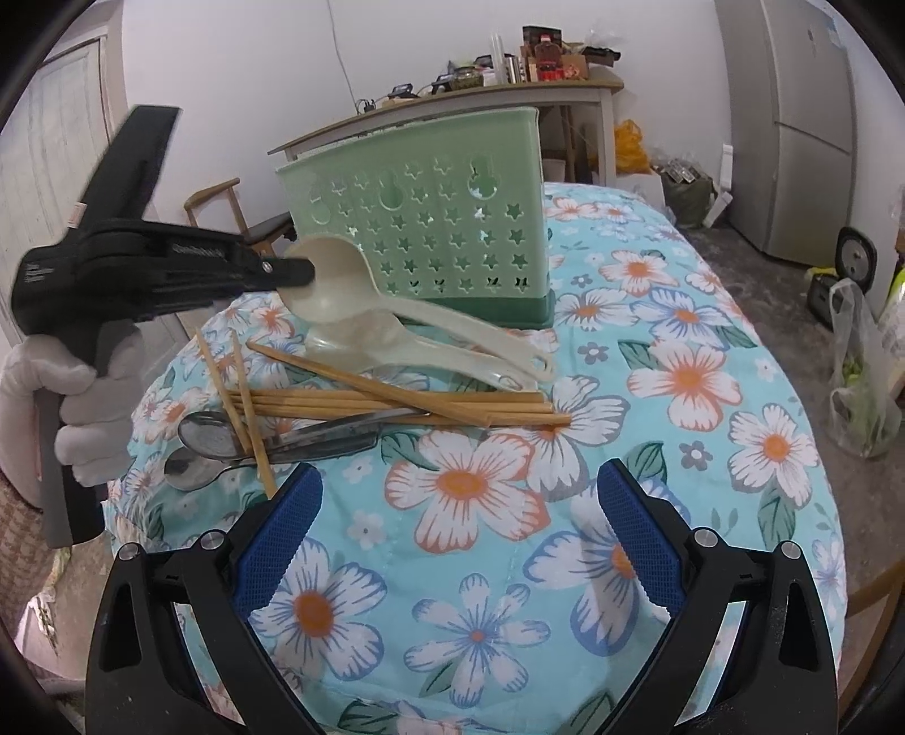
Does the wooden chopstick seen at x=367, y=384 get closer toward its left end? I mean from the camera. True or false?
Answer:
false
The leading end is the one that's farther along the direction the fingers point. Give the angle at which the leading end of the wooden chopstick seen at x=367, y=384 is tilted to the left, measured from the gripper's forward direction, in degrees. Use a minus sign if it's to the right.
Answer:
61
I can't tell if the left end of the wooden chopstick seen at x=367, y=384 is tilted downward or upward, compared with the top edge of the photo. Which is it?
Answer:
up
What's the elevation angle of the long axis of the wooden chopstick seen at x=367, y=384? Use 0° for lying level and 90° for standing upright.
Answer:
1 degree
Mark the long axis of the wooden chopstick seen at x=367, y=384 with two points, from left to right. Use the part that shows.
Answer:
x=246, y=344 and x=490, y=421
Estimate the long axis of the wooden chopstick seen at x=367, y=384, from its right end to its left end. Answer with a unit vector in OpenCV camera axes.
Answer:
x=-0.86, y=-0.20, z=0.47
